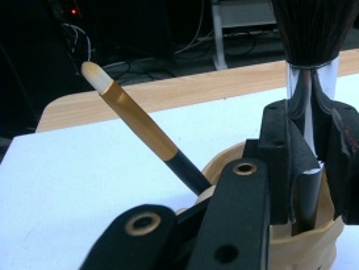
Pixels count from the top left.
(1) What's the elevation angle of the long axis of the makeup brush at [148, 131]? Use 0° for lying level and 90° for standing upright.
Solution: 70 degrees
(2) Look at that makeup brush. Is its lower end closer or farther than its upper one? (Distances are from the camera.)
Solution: farther
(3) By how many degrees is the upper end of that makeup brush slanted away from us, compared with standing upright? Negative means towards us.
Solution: 5
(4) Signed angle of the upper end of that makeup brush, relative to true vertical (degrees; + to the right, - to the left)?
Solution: -20
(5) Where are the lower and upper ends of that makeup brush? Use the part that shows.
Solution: [204, 191] and [84, 62]
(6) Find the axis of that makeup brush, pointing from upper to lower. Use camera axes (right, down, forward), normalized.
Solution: [0.51, 0.64, 0.58]
